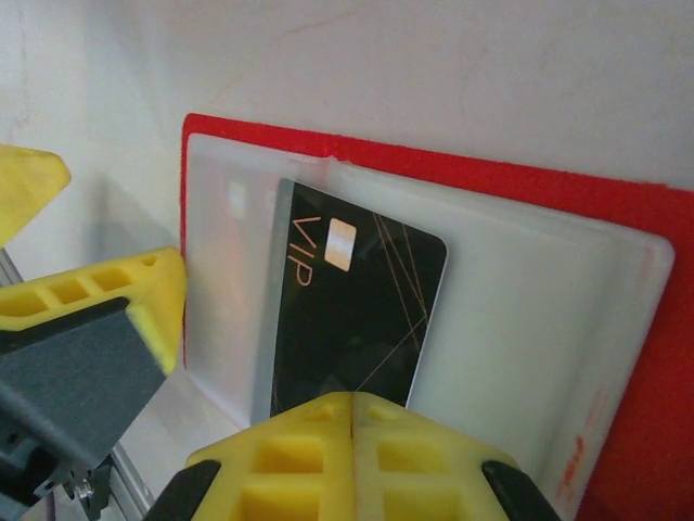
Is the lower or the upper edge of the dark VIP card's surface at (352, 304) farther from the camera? the lower edge
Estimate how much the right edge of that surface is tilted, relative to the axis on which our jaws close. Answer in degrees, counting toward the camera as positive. 41
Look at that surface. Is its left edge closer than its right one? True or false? false
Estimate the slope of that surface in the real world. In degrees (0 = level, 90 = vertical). 0°
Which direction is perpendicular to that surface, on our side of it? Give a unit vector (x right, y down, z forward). x=-0.66, y=0.13, z=-0.74
